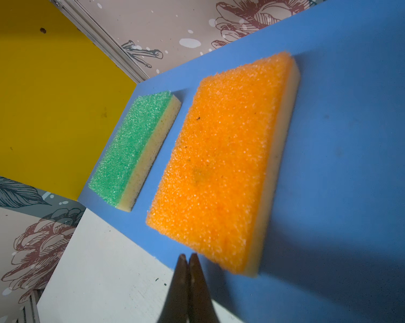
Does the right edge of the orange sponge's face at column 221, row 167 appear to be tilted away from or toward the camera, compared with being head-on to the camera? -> Toward the camera
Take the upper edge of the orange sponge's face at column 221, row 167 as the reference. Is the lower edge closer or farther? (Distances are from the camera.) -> Closer
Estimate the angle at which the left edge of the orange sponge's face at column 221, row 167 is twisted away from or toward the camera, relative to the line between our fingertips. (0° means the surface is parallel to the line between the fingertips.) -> 39 deg away from the camera
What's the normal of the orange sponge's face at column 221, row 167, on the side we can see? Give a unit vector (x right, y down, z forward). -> x=-0.56, y=-0.39, z=-0.73
